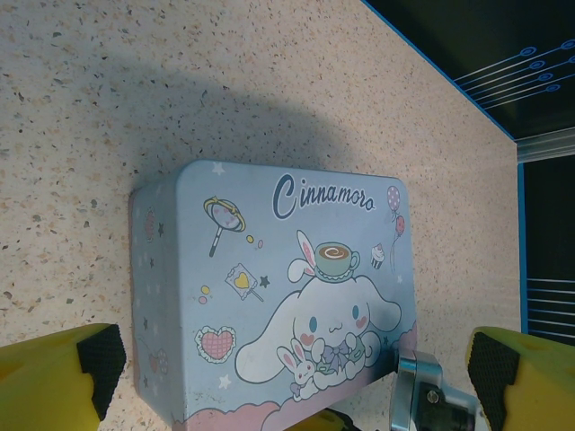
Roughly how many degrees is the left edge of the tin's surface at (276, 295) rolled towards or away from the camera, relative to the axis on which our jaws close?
41 degrees towards
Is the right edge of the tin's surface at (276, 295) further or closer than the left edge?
Further
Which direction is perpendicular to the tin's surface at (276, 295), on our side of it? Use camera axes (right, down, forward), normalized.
(0.63, -0.08, -0.77)
